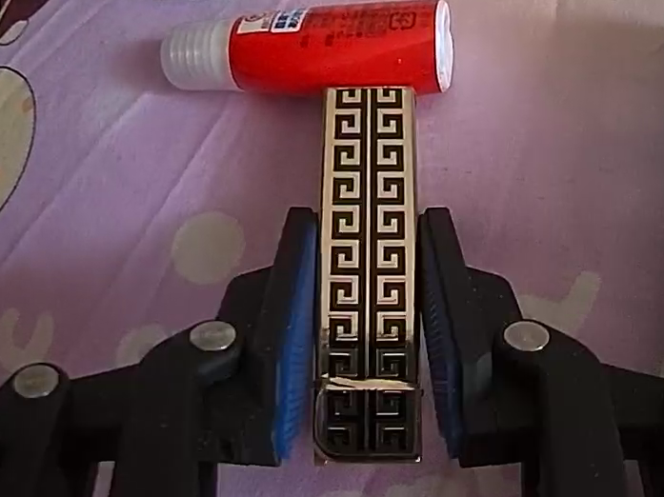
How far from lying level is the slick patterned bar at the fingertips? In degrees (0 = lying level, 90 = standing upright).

1°

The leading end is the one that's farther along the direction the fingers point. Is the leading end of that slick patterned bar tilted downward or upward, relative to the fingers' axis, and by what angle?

43° up

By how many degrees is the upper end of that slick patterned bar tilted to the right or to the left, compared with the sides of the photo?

1° left

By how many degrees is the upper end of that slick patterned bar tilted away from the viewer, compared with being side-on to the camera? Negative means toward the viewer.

14

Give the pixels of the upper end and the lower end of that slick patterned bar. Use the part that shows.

<364, 88> and <370, 461>

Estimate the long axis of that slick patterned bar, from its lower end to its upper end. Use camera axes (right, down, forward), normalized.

x=0.01, y=-0.96, z=0.26

